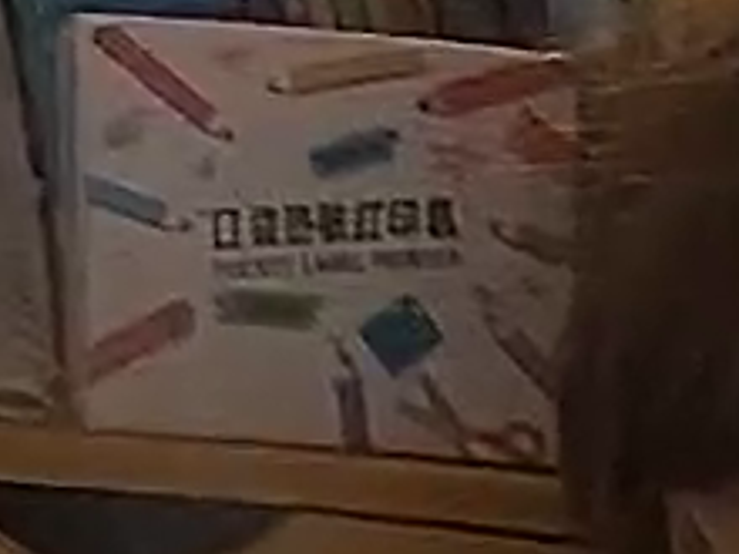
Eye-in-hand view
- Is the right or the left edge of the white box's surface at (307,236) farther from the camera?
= The right edge.
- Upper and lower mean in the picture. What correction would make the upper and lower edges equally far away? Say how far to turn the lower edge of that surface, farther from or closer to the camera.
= Turn it closer to the camera by 1 deg.
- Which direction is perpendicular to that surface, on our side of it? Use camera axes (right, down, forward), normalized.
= [0.20, 0.02, -0.98]
